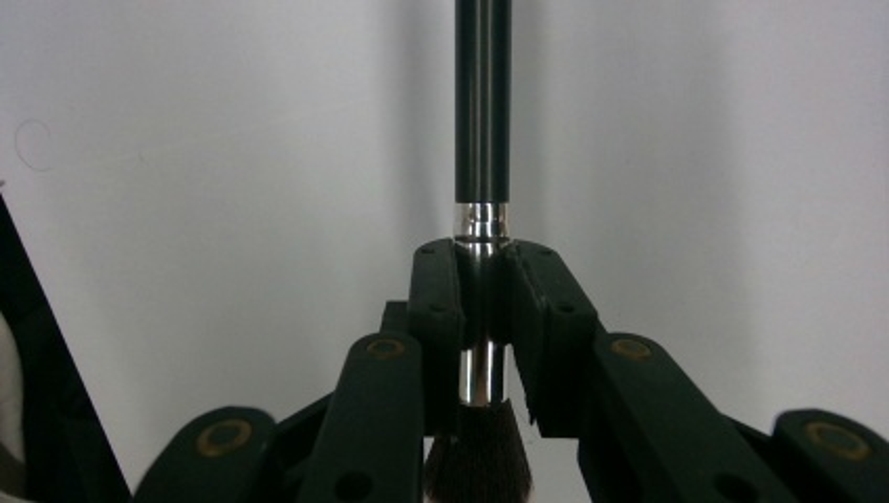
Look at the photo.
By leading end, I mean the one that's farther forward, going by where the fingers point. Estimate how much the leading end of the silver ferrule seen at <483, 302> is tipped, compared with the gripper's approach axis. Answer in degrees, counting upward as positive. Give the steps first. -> Ends: upper <479, 203>; lower <487, 405>
Axis, lower to upper (right, down, forward): [-0.03, -0.99, 0.11]
Fingers: [-0.01, -0.31, 0.95]
Result: 66
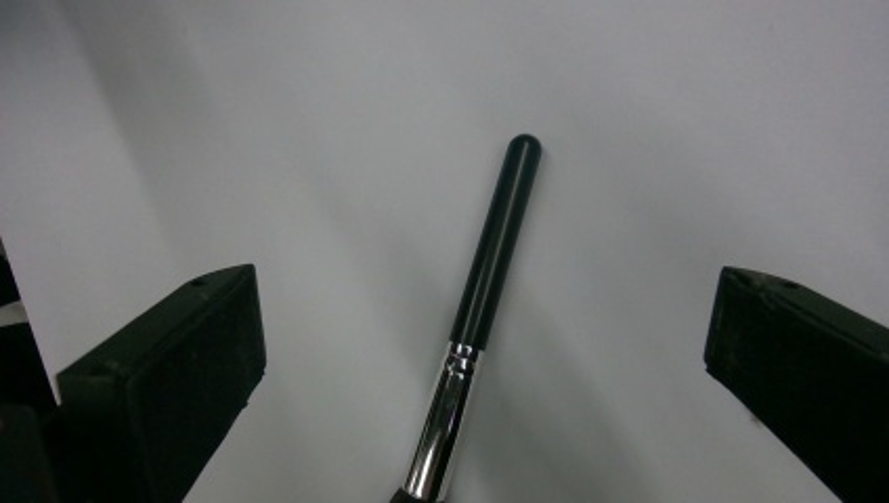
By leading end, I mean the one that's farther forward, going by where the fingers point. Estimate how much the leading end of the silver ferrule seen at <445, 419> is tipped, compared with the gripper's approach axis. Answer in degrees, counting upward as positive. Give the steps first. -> Ends: upper <464, 346>; lower <424, 500>
Axis, lower to upper (right, down, forward): [0.26, -0.96, 0.13]
Fingers: [-0.01, -0.31, 0.95]
Result: 64
